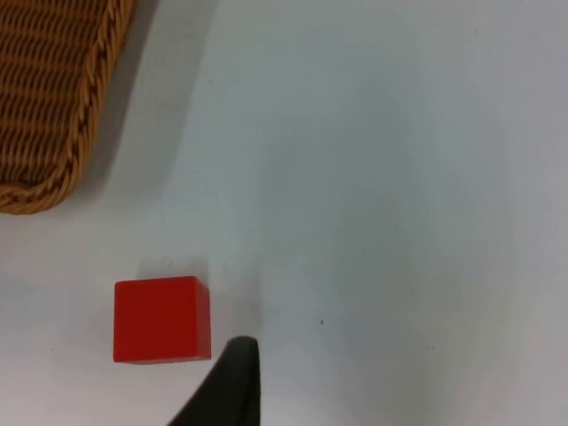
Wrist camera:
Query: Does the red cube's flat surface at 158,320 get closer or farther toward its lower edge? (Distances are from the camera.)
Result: Closer.
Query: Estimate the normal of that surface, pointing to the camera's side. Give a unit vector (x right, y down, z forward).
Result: [-0.06, -0.32, -0.94]
